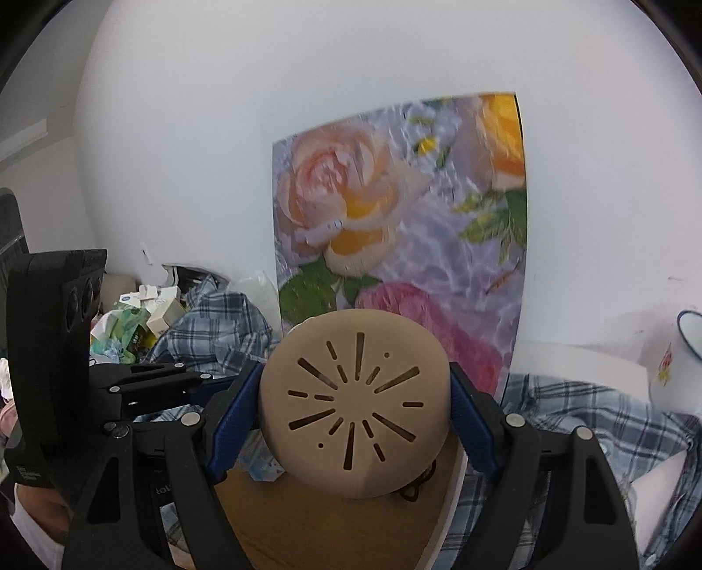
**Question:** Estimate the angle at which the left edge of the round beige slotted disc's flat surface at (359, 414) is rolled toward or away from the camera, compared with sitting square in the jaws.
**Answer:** Away from the camera by 7°

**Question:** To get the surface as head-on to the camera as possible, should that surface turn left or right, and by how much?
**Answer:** Turn it right by 5°

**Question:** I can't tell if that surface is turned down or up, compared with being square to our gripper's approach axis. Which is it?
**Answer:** Up

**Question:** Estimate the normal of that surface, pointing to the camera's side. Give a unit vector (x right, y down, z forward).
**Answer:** (-0.12, -0.42, -0.90)

